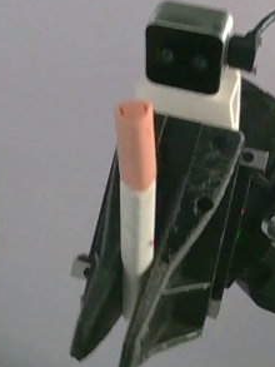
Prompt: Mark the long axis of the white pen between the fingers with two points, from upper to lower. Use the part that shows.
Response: column 138, row 99 and column 134, row 317

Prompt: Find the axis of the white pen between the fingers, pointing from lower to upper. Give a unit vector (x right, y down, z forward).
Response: x=0.01, y=-0.71, z=-0.71

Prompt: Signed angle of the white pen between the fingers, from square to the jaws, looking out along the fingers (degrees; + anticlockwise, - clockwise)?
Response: -3

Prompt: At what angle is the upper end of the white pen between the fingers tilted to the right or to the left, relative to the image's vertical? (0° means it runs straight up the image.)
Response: 1° to the right

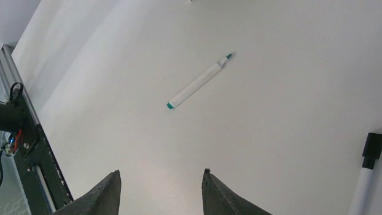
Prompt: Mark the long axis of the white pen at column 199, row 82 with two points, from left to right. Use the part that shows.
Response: column 169, row 107 and column 232, row 54

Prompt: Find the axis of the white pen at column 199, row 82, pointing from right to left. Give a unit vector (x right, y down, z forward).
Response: x=-0.75, y=0.60, z=0.26

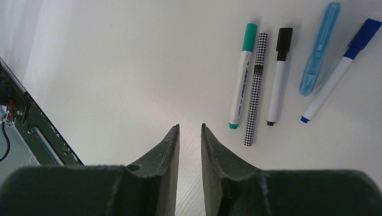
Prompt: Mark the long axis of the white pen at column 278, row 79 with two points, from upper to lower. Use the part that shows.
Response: column 286, row 28 and column 270, row 125

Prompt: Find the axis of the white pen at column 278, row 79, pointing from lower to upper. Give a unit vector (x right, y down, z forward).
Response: x=0.08, y=-0.98, z=-0.18

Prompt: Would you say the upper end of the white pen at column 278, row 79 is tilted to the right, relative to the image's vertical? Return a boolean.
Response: true

